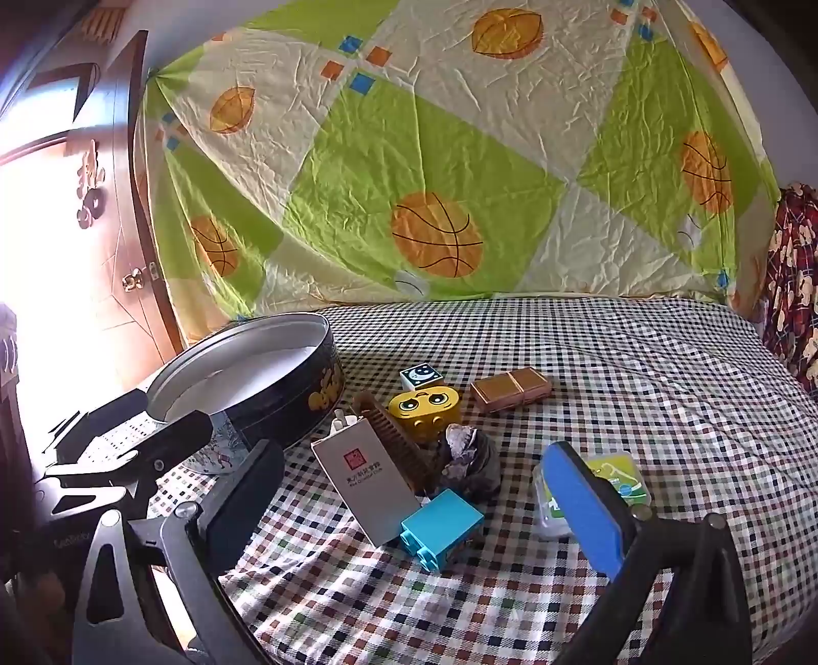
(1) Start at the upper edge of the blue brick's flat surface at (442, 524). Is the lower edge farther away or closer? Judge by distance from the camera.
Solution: Closer.
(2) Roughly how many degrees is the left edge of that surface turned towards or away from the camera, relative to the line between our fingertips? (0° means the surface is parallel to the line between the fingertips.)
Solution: 8 degrees away.
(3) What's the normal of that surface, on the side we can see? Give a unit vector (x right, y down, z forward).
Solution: (-0.14, -0.89, -0.43)
